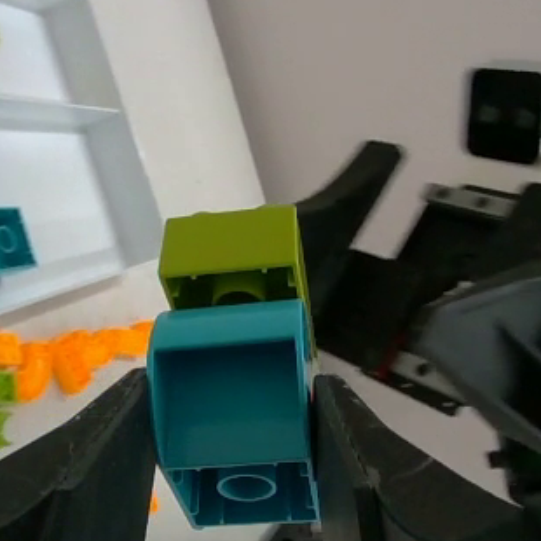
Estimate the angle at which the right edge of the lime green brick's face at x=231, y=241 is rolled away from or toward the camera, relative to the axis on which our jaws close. 0 degrees
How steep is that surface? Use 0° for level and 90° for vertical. 66 degrees
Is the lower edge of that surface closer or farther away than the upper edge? closer
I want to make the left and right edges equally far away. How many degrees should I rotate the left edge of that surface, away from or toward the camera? turn it toward the camera by 4 degrees
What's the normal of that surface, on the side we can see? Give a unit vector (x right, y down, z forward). (0.00, -0.70, -0.72)
